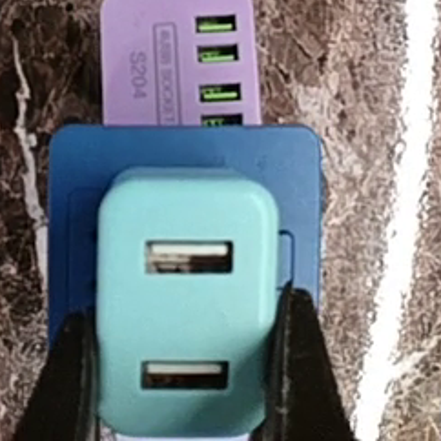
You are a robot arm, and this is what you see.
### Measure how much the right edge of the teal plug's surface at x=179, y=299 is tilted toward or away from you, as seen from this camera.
0°

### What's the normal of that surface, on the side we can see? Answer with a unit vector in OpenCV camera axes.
x=0.07, y=-0.04, z=-1.00

